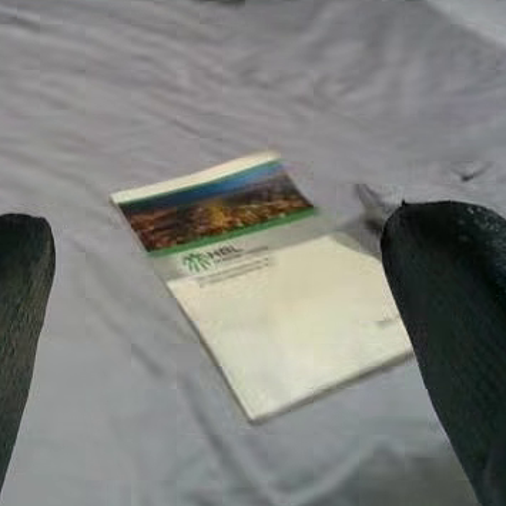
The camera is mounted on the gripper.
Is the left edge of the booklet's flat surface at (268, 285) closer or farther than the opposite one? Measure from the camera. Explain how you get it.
Normal (right, down, forward): x=0.13, y=-0.73, z=-0.67
Result: closer
